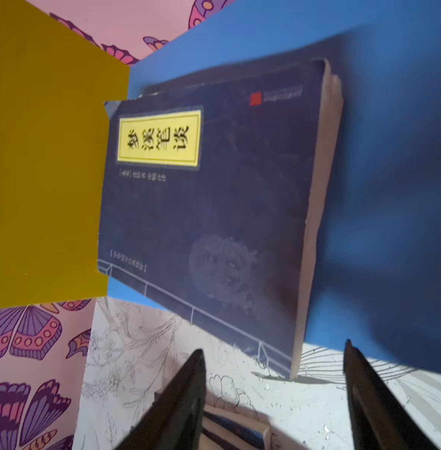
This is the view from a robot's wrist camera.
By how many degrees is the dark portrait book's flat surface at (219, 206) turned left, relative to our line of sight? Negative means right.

46

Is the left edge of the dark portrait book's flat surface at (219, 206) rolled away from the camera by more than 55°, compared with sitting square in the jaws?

Nope

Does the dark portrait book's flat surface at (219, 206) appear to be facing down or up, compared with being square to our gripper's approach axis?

Up

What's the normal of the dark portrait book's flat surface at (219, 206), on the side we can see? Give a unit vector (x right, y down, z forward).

x=-0.72, y=-0.02, z=-0.70

